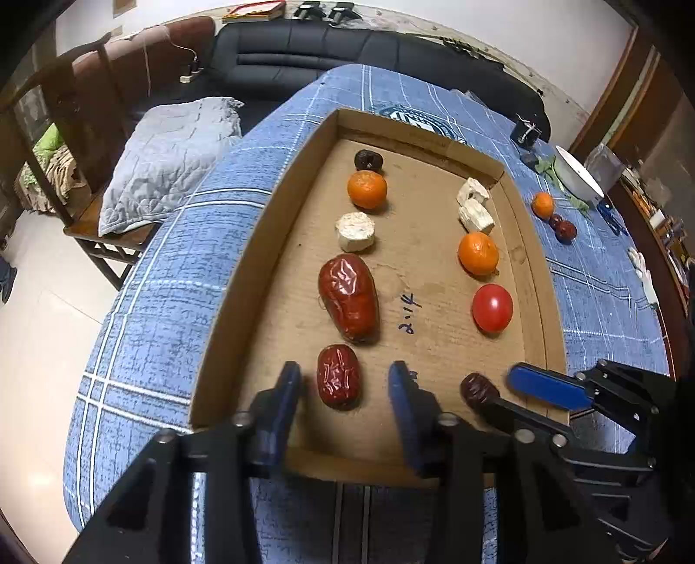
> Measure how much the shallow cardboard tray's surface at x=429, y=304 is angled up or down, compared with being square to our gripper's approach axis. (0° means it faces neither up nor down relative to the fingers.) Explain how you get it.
Normal (right, down, forward): [0.19, -0.52, -0.83]
Fingers: [-0.03, -0.20, 0.98]
Result: 43° up
